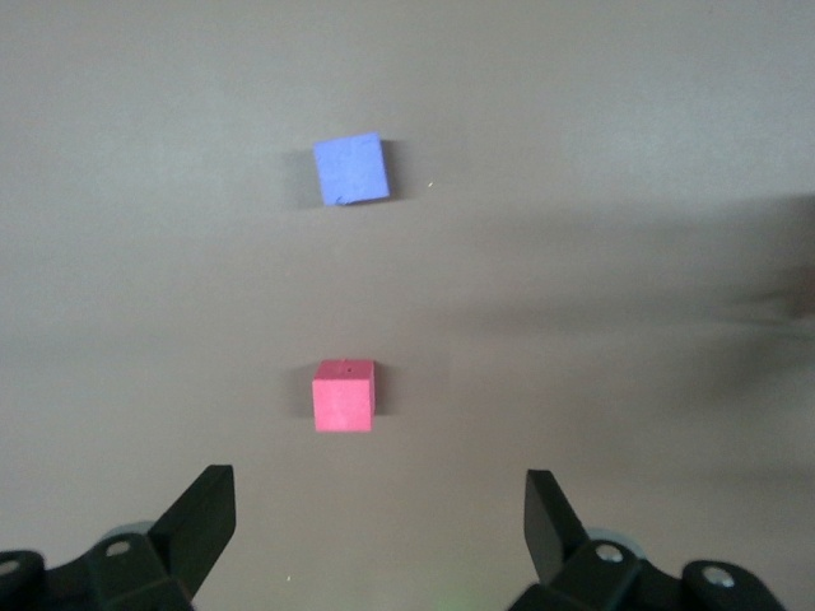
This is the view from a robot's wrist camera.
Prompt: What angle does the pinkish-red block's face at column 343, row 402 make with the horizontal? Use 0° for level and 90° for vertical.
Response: 1°

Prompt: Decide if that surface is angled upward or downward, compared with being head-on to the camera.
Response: Down

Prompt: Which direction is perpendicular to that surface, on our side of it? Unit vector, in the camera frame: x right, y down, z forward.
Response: (-0.01, 0.24, -0.97)

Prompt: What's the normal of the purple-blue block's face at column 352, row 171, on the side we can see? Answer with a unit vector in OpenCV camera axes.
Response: (-0.02, 0.23, -0.97)

